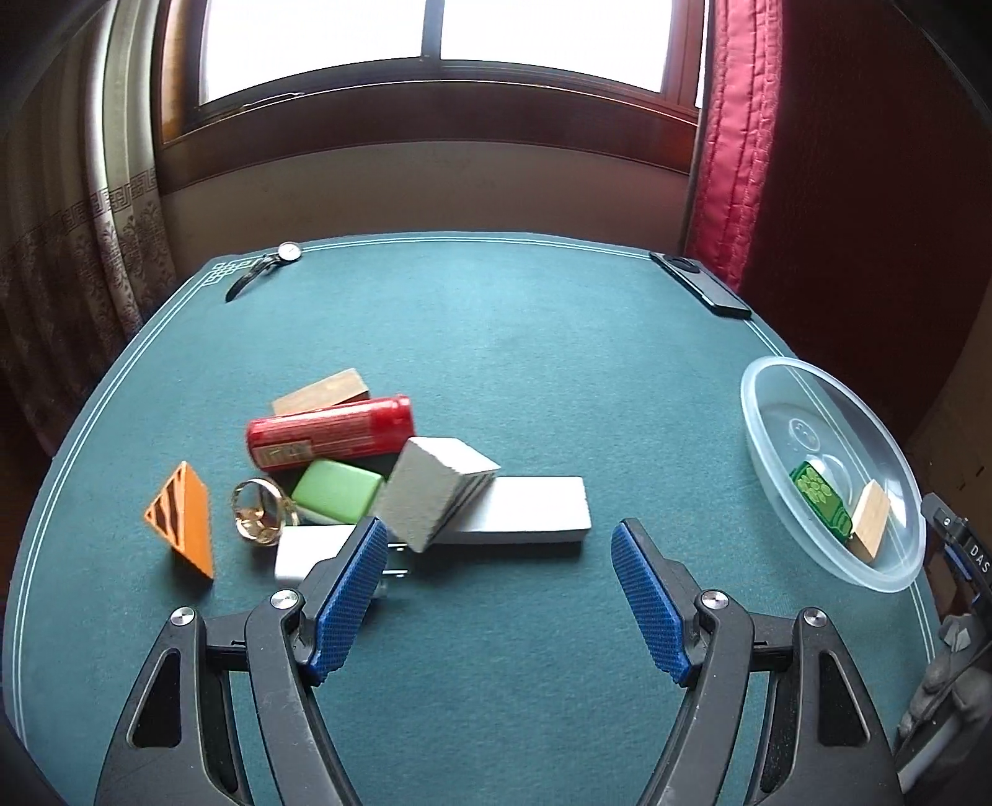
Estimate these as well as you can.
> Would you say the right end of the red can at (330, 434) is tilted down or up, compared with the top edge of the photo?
up
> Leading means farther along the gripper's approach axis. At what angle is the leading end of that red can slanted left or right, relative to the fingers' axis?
74° right
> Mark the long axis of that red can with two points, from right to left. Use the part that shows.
(413, 419) and (247, 449)
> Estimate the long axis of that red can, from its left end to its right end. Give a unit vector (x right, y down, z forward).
(0.95, -0.16, 0.26)
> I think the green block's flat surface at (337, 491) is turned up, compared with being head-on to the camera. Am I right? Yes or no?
yes
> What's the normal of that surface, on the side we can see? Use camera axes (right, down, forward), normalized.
(0.09, -0.70, -0.71)
